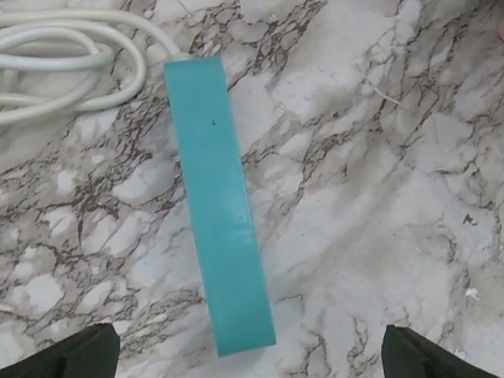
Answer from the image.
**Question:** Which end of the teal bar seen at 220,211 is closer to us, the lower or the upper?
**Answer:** lower

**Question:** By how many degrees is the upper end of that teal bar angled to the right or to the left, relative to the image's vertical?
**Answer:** left by 10°

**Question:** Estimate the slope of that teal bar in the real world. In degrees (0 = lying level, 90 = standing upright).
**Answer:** 0°

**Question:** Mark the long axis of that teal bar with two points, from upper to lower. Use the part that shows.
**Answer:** 193,58 and 245,350

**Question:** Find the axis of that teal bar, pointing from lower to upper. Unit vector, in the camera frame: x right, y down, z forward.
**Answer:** x=-0.18, y=-0.95, z=0.26

